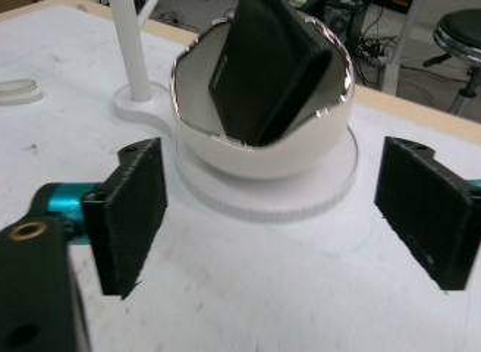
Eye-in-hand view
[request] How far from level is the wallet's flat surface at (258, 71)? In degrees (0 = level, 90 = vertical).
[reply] 69°
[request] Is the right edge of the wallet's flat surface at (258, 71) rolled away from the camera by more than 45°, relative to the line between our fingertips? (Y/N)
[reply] N
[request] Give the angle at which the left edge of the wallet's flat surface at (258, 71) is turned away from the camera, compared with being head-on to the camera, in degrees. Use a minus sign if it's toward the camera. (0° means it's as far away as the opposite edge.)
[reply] 56
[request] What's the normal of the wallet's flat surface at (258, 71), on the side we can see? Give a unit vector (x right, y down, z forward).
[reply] (-0.84, 0.02, -0.54)
